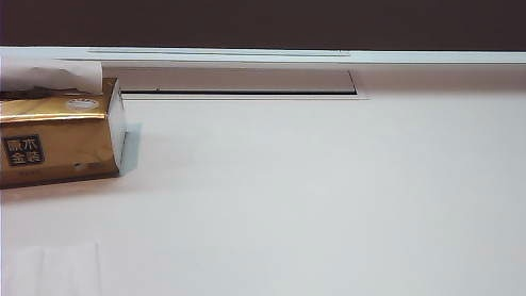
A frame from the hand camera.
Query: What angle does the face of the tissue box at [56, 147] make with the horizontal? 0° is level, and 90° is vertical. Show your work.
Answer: Normal (right, down, forward): [0.19, 0.46, -0.87]
Up: [-0.03, -0.89, -0.46]
Result: 89°
